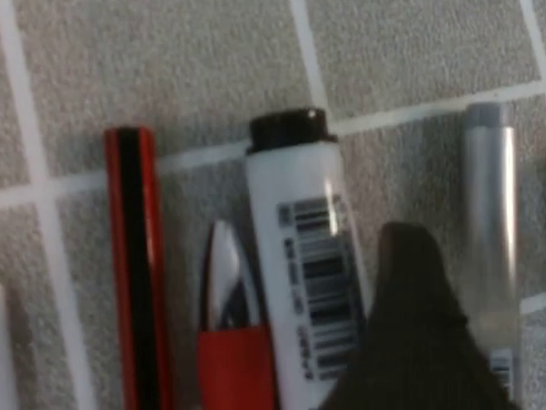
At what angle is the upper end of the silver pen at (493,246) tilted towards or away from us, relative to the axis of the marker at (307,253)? 3 deg away from us.
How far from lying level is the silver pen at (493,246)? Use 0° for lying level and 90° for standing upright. 1 deg.
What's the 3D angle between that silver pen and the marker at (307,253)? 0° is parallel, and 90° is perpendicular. 7 deg.
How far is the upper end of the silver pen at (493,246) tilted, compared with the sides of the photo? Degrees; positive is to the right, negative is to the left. -2
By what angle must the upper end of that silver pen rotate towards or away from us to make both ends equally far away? 0 deg.
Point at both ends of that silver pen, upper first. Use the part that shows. (488,103) and (498,399)
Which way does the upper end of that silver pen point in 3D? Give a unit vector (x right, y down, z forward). x=0.01, y=-1.00, z=0.04
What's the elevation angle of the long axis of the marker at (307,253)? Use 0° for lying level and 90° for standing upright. 0 deg.
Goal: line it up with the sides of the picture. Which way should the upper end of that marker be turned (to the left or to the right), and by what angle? Turn it 6 deg to the right.
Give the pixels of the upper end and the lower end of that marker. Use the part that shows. (292,110) and (323,408)
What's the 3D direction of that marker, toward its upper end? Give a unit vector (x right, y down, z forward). x=-0.10, y=-0.99, z=0.03
